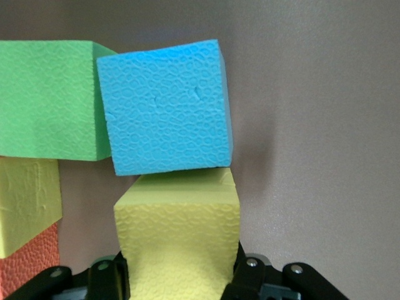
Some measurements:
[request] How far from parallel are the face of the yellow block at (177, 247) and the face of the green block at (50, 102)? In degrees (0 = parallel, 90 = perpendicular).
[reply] 5 deg
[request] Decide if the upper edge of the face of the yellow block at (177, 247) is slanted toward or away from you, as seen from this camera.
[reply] Toward
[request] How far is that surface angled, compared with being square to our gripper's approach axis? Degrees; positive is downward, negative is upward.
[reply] 4
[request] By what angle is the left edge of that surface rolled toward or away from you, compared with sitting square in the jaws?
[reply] Away by 2 deg
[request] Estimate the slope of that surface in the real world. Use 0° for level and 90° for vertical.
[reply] 7 deg
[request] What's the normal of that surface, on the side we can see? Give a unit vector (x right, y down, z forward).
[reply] (-0.03, 0.19, -0.98)
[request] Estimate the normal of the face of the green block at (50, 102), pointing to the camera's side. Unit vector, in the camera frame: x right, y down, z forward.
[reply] (-0.11, 0.16, -0.98)
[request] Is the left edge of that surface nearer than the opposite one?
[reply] No
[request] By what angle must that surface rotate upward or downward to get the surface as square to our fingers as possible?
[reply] Turn it up by 3 deg
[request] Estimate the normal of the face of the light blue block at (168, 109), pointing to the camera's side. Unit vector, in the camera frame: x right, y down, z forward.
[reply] (-0.13, 0.15, -0.98)
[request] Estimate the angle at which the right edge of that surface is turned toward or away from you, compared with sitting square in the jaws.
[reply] Toward by 8 deg
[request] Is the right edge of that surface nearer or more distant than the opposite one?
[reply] Nearer
